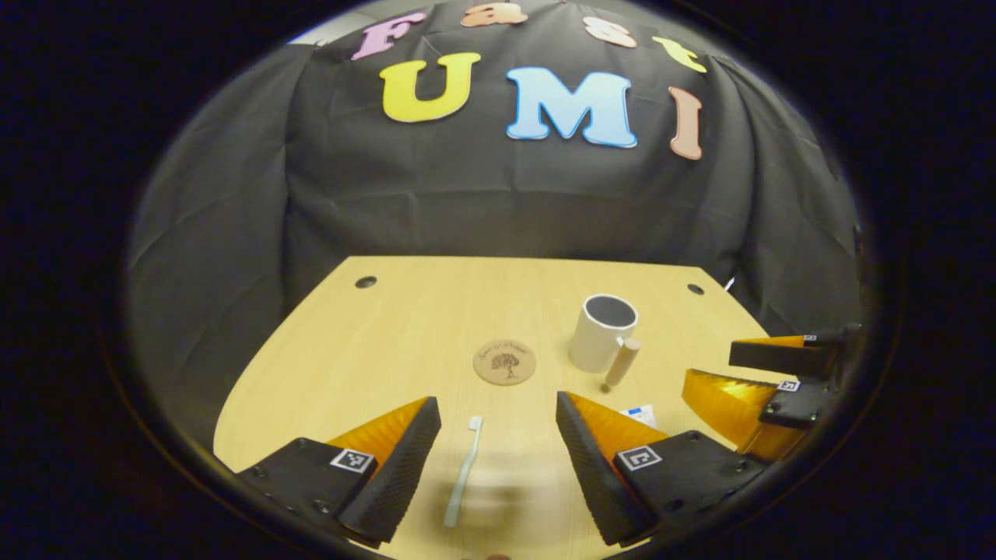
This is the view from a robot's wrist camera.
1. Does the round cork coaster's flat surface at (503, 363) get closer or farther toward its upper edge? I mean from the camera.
Farther.
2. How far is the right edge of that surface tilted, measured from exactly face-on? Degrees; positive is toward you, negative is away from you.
-1
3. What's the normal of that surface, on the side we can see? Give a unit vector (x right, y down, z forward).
(0.00, -0.84, -0.54)
